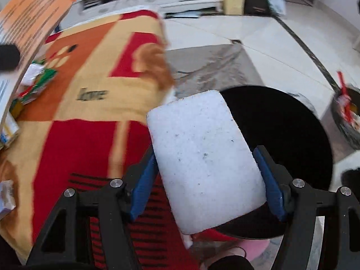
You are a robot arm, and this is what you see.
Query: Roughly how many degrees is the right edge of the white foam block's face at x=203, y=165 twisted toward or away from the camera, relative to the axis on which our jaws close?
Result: 2 degrees toward
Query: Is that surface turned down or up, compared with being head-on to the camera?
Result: up
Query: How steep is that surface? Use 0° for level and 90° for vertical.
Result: 5 degrees
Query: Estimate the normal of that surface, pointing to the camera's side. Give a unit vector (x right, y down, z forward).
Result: (-0.14, -0.42, -0.89)
